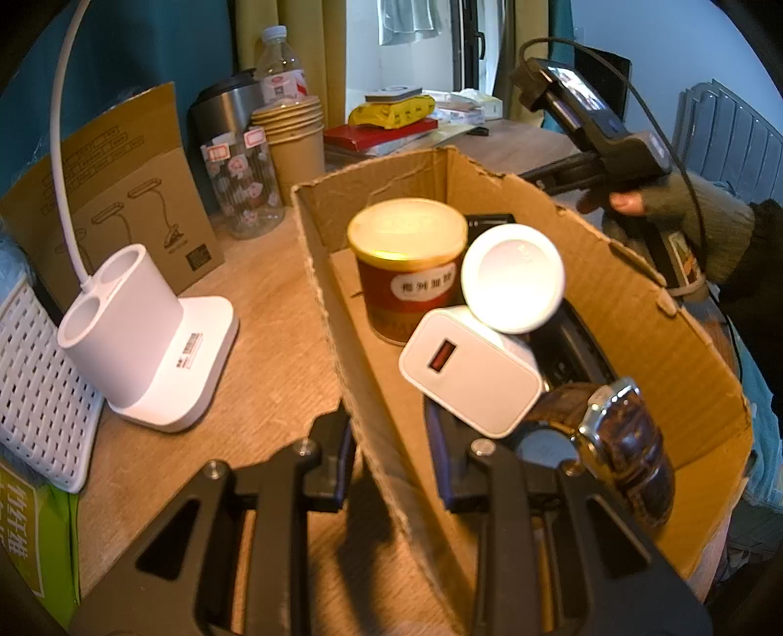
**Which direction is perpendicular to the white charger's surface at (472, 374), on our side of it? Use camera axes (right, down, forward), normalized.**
(-0.41, 0.06, -0.91)

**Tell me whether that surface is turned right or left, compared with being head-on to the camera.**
left

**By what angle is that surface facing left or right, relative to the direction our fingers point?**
left by 26 deg

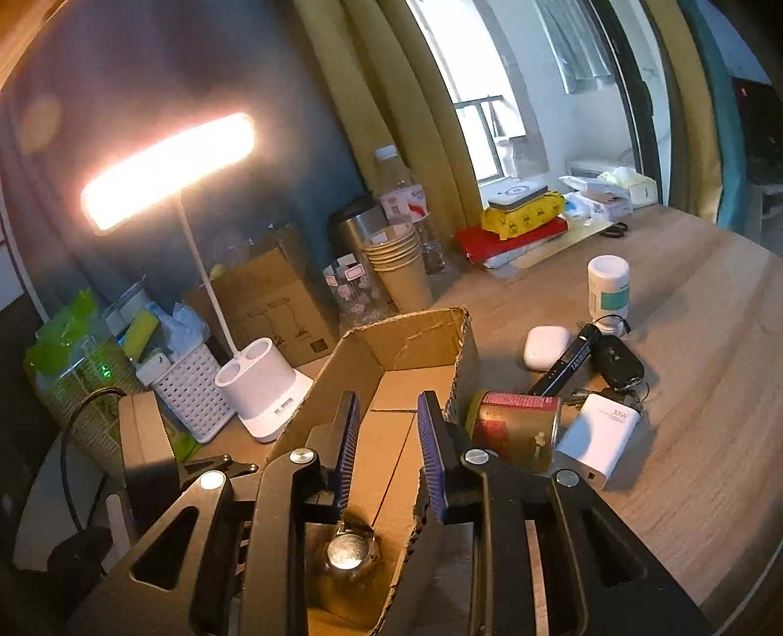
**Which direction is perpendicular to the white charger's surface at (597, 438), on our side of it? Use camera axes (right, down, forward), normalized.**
(-0.38, -0.79, -0.49)

